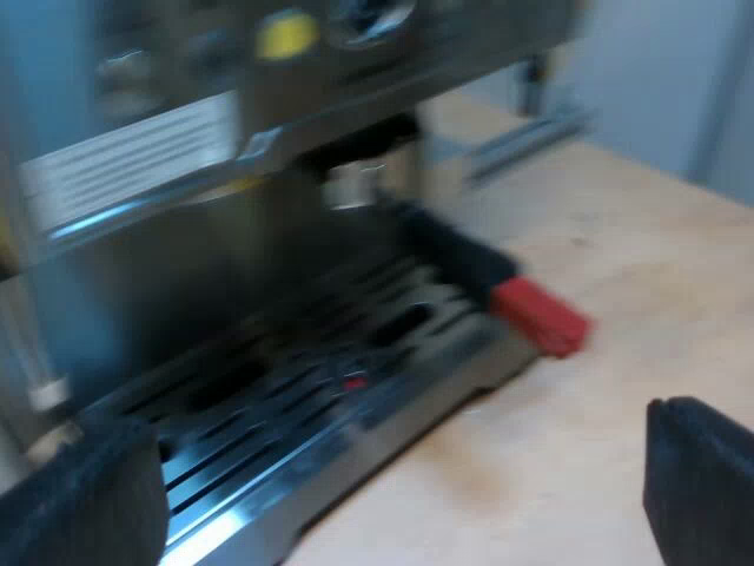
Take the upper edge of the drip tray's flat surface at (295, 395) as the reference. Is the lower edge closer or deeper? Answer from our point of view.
closer

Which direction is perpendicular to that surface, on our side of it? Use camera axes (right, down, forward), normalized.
x=-0.01, y=-0.79, z=-0.62

